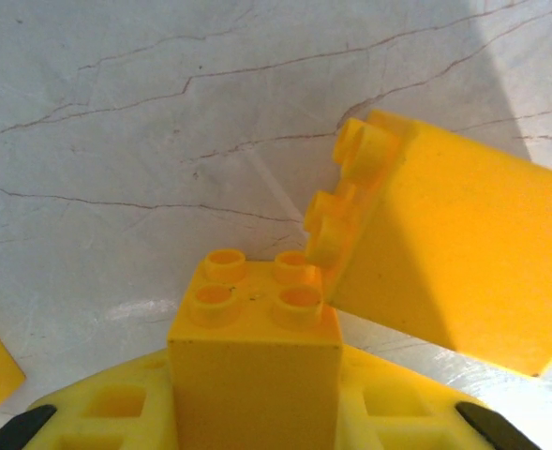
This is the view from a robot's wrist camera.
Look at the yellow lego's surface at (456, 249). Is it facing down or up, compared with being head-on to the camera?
Down.
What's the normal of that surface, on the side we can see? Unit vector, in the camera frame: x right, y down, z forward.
(-0.06, 0.32, -0.94)
